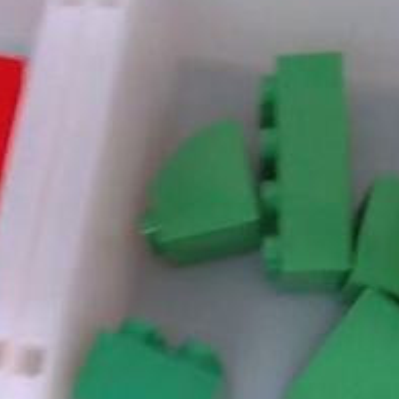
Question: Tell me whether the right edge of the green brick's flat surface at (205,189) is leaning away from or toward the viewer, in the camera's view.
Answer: Toward

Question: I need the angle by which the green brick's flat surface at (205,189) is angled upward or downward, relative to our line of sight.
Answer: 19 degrees up

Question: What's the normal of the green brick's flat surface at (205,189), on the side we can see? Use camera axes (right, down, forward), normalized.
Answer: (-0.17, -0.32, -0.93)

